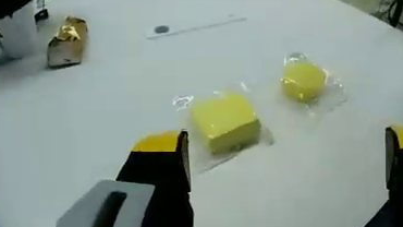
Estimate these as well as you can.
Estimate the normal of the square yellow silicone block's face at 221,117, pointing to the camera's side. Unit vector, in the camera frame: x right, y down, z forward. (-0.10, -0.66, -0.74)
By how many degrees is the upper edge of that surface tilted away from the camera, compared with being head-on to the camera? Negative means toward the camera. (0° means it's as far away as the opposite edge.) 41
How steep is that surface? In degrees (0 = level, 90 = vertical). 1 degree
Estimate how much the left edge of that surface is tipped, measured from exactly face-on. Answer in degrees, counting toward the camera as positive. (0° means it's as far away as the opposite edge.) -4
